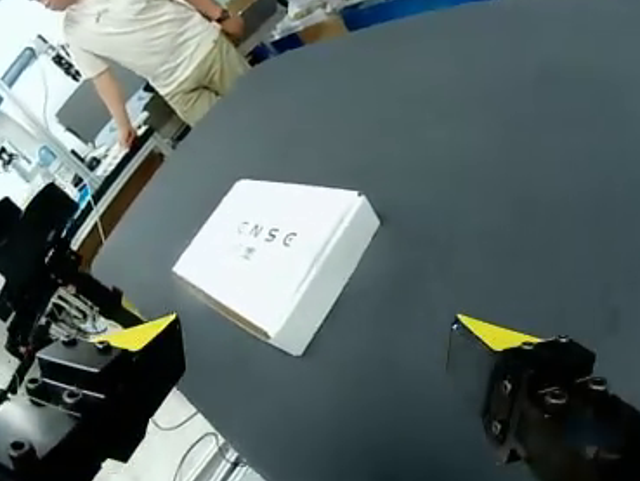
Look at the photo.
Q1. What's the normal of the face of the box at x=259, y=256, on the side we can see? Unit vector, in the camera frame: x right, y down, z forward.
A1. [-0.50, -0.55, -0.67]

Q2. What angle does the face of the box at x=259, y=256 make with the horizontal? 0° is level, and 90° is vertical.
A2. 2°

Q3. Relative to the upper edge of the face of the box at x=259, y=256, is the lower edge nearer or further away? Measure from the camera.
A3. Nearer

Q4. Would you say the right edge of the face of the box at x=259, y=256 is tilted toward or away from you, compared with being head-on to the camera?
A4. Toward

